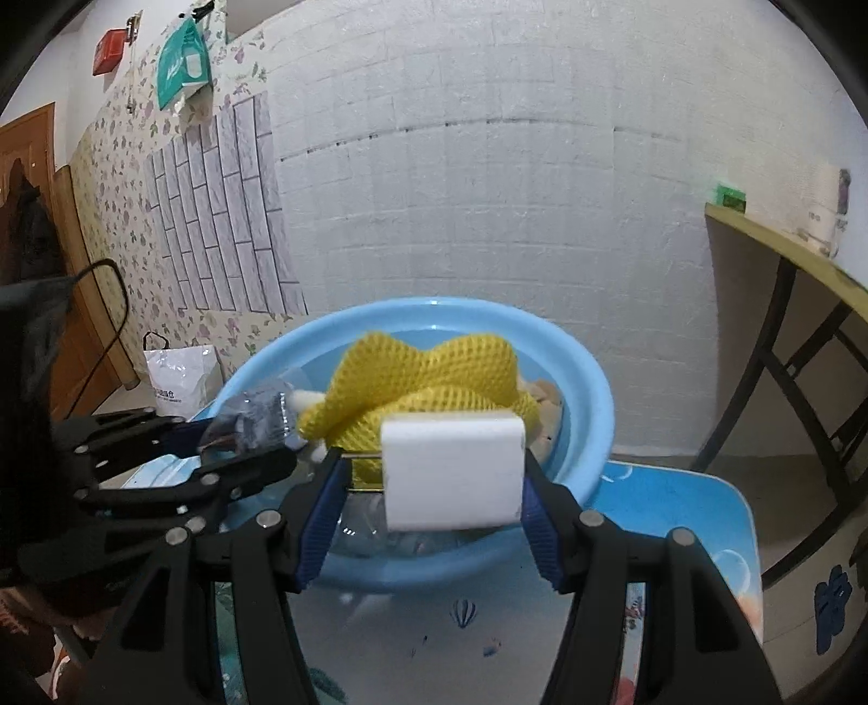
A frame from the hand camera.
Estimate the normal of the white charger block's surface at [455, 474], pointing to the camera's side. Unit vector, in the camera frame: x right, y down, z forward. (-0.02, -0.28, -0.96)
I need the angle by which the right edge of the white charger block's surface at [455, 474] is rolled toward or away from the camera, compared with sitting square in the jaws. Toward the camera by 2°
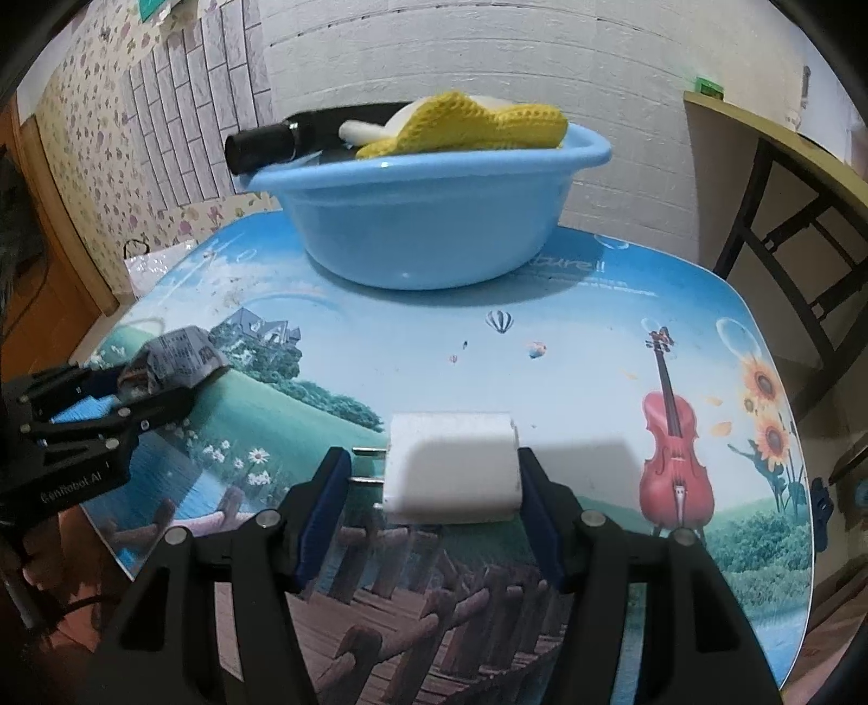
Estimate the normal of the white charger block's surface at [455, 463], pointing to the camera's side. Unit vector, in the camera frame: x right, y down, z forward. (-0.02, -0.67, -0.74)
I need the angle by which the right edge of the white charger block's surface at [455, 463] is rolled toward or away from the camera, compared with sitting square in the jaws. Toward the camera by 2°
